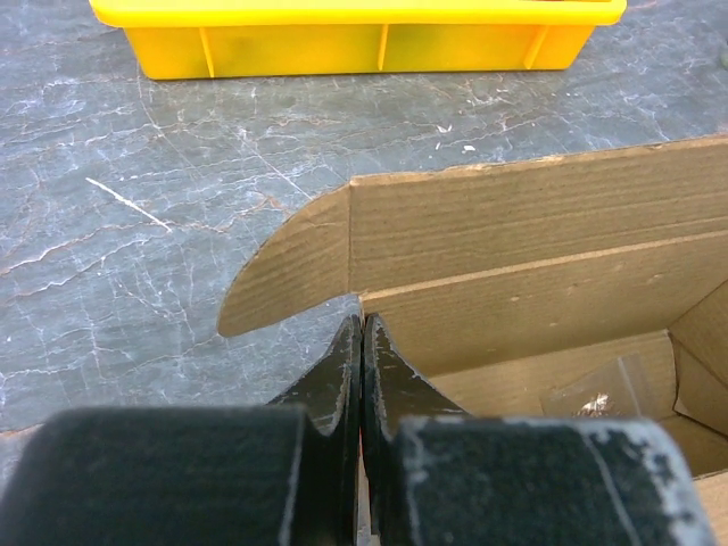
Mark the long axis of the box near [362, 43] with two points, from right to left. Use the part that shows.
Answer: [618, 41] and [103, 48]
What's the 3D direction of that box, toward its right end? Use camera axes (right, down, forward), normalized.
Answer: [0.98, -0.11, 0.16]
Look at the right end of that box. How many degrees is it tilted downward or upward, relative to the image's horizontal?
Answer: 1 degree upward
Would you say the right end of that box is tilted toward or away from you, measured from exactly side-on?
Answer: away from me
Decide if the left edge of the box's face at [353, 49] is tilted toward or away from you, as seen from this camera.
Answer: toward me
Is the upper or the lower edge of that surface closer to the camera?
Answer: the upper edge
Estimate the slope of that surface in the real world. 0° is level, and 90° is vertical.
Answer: 80 degrees
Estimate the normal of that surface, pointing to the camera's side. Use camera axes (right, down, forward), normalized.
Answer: [0.15, 0.94, -0.31]
